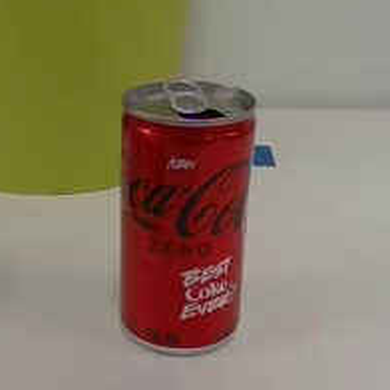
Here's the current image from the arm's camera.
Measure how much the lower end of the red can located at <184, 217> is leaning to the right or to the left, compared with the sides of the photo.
2 degrees to the left.
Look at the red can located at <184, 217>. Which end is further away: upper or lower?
The lower end.
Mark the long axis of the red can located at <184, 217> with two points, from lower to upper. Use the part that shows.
<178, 353> and <189, 80>
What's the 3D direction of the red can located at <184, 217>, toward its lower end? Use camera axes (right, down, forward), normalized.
(-0.04, 0.91, 0.42)
